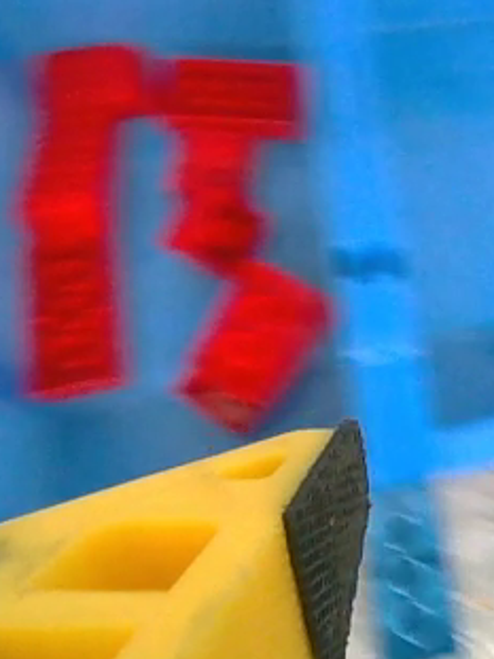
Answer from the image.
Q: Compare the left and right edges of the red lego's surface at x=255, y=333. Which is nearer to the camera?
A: right
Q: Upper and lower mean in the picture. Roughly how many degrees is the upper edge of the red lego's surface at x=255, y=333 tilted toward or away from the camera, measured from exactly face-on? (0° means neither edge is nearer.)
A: 5° away
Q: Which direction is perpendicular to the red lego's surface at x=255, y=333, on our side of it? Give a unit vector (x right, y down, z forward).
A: x=-0.23, y=-0.08, z=-0.97
